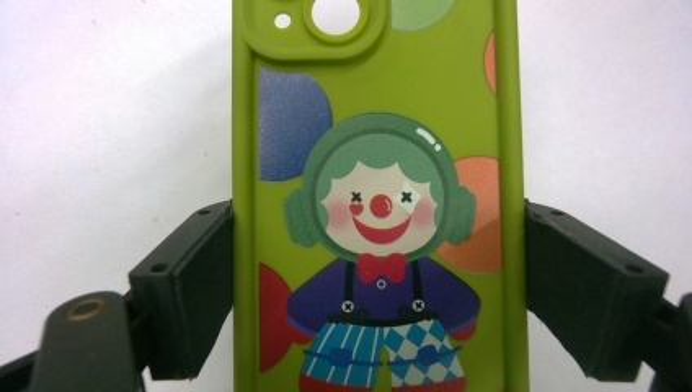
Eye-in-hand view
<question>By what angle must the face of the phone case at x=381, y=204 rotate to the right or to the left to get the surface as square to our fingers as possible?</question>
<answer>Turn it 1° to the left.</answer>
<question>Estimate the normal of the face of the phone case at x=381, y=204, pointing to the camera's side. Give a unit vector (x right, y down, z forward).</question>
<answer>x=0.02, y=-0.01, z=-1.00</answer>
